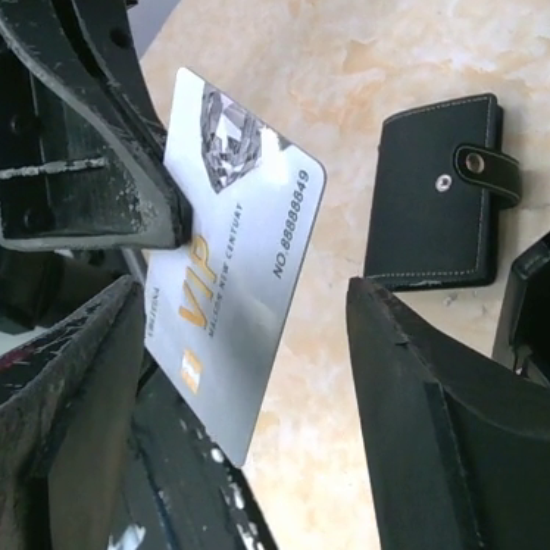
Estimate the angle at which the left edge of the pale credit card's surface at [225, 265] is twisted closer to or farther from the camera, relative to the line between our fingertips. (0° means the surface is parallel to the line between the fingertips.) 51° farther from the camera.
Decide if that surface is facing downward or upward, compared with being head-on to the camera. Downward.
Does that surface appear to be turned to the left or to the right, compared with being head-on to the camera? To the left.
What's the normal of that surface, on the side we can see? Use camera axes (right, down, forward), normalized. [-0.77, 0.19, -0.61]
